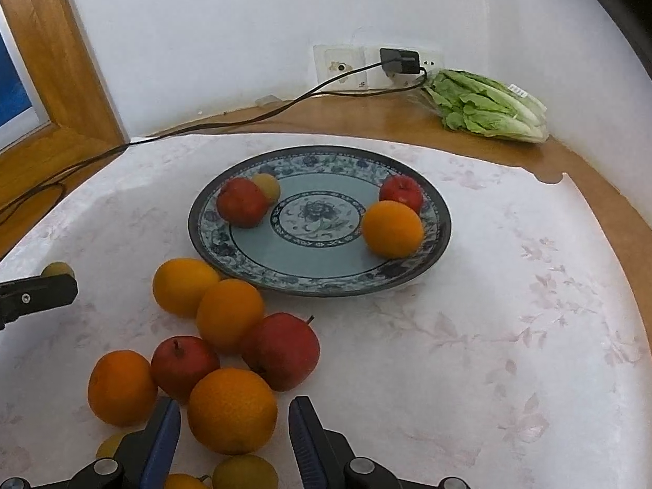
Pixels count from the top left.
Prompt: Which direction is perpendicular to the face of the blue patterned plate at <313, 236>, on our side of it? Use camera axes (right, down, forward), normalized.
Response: x=0.00, y=-0.77, z=-0.64

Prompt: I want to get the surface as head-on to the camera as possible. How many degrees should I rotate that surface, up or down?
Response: turn it down by 52 degrees

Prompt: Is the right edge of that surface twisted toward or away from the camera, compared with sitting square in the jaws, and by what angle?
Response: toward the camera by 12 degrees

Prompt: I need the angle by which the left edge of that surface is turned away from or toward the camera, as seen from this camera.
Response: away from the camera by 3 degrees

